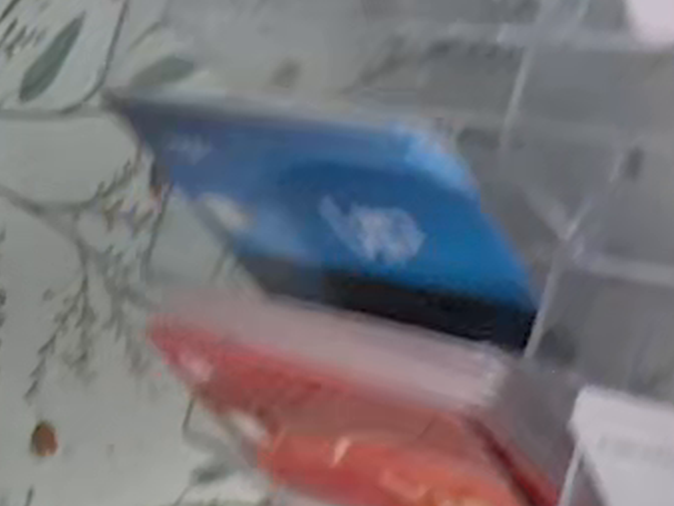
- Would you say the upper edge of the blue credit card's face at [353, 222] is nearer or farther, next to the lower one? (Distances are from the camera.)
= nearer
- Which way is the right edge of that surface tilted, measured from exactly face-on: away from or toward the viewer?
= toward the viewer
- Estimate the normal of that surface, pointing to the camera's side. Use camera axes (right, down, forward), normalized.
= x=-0.57, y=0.70, z=-0.42
